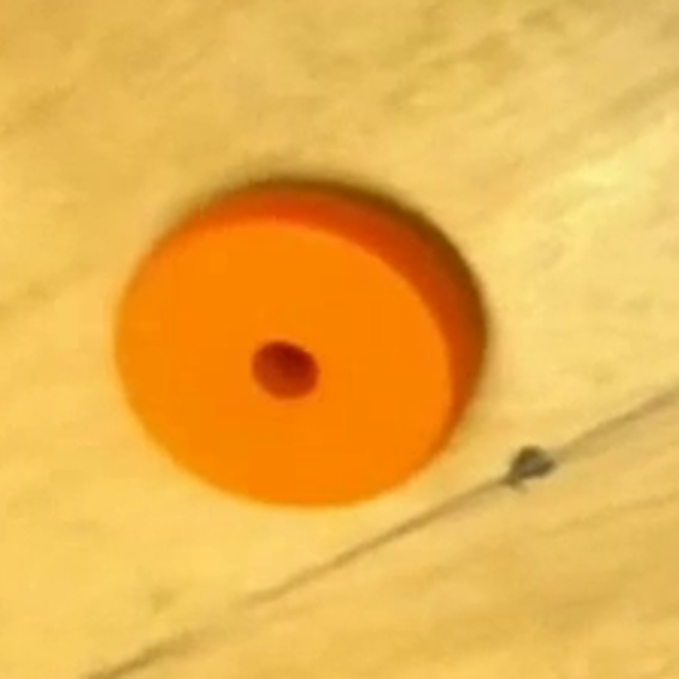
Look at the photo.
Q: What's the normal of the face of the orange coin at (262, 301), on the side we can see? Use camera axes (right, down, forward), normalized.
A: (-0.33, 0.42, -0.85)
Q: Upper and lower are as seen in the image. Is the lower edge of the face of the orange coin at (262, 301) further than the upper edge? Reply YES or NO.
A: YES
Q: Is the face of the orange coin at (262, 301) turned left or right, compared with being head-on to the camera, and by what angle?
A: Left by 23 degrees.
